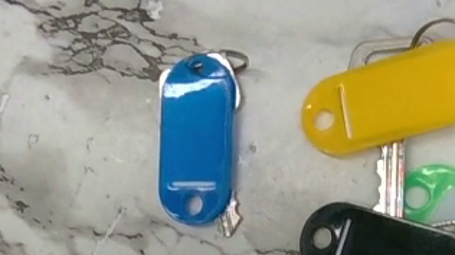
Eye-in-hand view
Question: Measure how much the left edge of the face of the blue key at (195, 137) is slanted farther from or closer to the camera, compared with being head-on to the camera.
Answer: Farther from the camera by 23°.

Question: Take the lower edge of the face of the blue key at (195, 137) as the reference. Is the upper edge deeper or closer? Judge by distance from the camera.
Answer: Deeper.

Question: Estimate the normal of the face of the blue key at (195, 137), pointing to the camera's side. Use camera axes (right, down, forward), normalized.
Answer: x=-0.33, y=-0.19, z=-0.92

